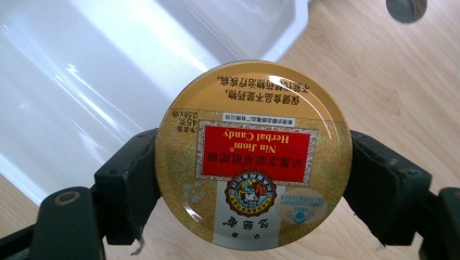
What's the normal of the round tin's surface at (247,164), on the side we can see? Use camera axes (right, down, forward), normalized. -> [0.00, 0.16, -0.99]
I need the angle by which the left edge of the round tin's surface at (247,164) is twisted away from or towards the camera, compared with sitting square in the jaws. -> 1° away.
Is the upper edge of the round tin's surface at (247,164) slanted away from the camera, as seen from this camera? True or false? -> False.
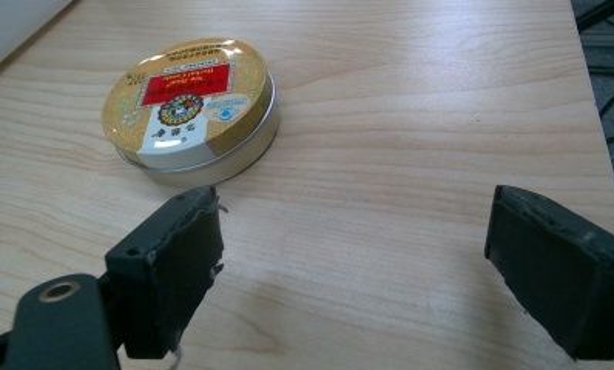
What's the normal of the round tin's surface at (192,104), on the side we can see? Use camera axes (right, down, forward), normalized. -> [-0.18, -0.55, -0.82]
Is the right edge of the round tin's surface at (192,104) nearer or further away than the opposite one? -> Nearer.
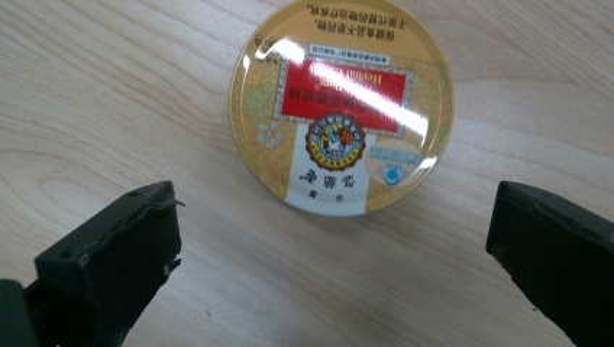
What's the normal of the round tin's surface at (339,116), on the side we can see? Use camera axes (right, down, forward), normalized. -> [-0.01, 0.05, -1.00]
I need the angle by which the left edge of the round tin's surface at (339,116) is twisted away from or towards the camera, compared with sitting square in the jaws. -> 1° away.
